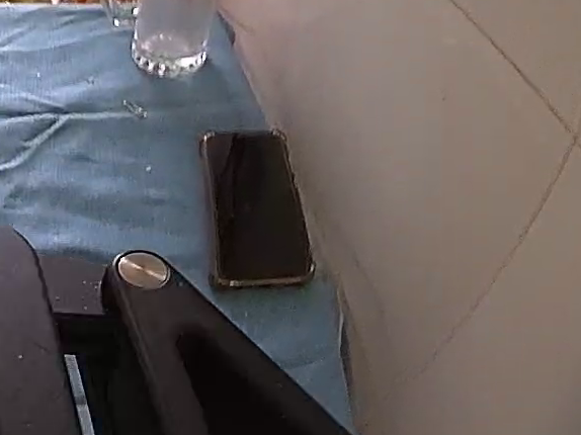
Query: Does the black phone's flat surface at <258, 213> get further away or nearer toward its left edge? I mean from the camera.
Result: nearer
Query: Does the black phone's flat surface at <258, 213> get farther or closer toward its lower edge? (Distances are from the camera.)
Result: closer
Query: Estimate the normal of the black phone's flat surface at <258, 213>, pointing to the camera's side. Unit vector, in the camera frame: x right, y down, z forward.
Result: (0.24, -0.67, -0.70)
